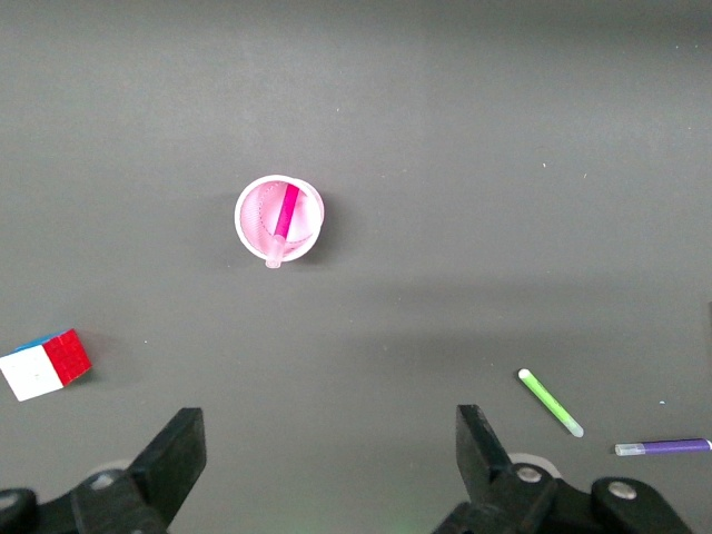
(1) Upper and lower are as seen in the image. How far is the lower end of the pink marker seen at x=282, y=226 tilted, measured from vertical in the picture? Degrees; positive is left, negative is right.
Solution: 15
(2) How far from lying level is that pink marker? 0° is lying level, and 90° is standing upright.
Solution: 47°
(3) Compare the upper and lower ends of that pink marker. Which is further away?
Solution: the upper end
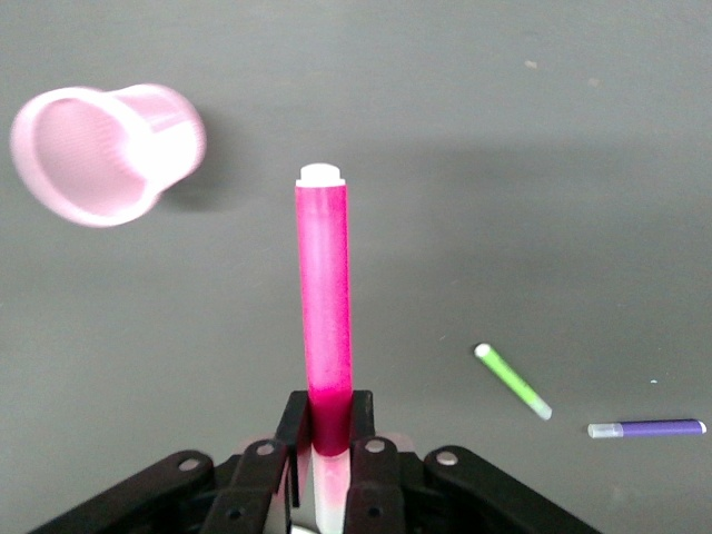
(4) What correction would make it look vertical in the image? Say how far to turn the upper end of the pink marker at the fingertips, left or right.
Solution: turn it 3° right
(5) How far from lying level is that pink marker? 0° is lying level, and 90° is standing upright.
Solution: 8°
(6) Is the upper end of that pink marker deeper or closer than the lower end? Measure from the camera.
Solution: closer
